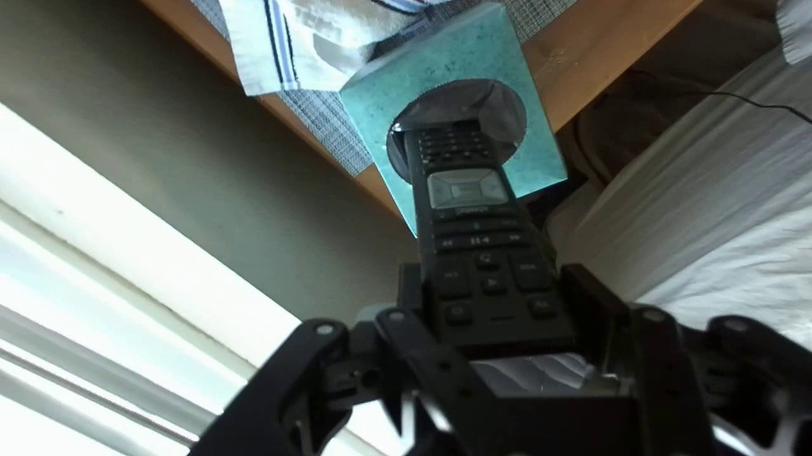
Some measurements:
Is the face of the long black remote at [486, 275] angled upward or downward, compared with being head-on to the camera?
up
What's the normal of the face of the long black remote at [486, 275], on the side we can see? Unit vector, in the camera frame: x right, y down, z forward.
(-0.04, -0.80, -0.59)
